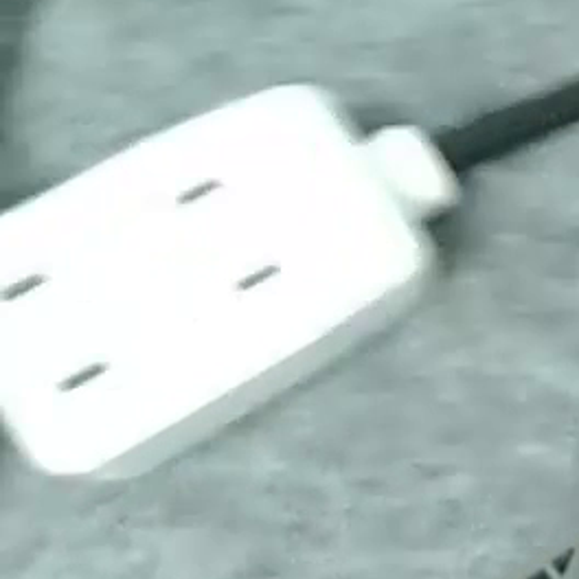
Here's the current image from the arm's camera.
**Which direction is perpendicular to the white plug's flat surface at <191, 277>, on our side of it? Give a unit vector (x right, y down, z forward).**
[-0.17, -0.20, -0.96]

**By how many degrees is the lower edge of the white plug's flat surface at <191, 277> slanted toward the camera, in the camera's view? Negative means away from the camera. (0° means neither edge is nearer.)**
12

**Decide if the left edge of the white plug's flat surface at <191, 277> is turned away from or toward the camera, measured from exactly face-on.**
away

